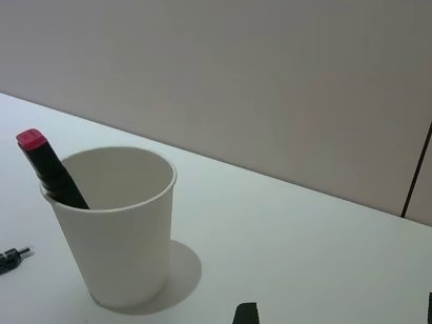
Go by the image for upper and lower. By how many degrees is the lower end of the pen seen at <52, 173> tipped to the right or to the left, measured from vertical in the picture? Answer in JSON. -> {"direction": "right", "degrees": 33}
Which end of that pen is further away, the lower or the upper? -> Lower
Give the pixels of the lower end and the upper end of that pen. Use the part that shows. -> <78, 213> and <25, 130>
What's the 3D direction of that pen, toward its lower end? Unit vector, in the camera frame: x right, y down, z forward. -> x=0.20, y=0.76, z=0.61
